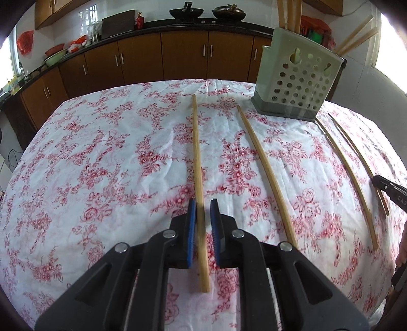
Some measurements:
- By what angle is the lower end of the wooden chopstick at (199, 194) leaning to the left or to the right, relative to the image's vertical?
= 3 degrees right
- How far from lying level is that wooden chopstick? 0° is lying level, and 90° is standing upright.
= 2 degrees
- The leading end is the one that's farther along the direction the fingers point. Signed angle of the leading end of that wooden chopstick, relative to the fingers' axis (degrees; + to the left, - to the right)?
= 4
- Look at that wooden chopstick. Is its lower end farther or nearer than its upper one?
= nearer
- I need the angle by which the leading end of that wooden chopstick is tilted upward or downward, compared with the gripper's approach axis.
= 35 degrees up
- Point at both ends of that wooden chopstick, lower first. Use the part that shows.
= (205, 292) and (194, 94)
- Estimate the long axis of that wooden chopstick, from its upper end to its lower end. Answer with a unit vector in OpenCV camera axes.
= (0.07, 0.77, -0.64)
